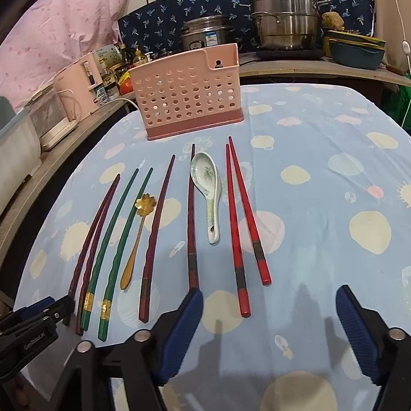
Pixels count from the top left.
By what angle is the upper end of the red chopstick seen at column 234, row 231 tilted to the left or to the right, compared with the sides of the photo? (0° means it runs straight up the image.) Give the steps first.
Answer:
Ends: upper column 227, row 144; lower column 245, row 317
Result: Left by 6 degrees.
